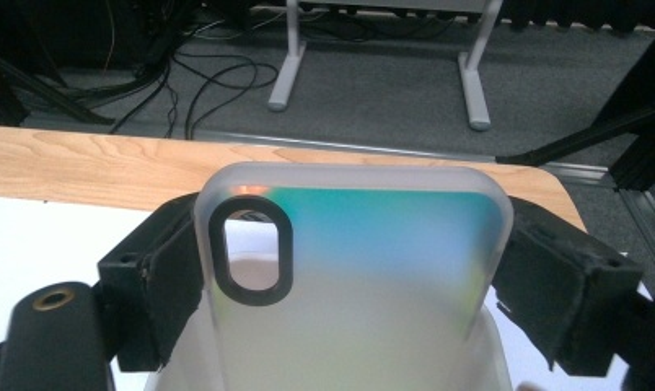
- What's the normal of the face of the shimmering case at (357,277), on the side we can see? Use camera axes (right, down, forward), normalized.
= [0.05, 0.42, -0.91]
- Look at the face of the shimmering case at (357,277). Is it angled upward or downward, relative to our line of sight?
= Down.
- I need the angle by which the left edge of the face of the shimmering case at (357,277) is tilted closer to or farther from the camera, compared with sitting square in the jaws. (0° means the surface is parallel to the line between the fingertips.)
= 0°.
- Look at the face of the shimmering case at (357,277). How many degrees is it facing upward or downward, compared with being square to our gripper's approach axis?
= Down by 7°.
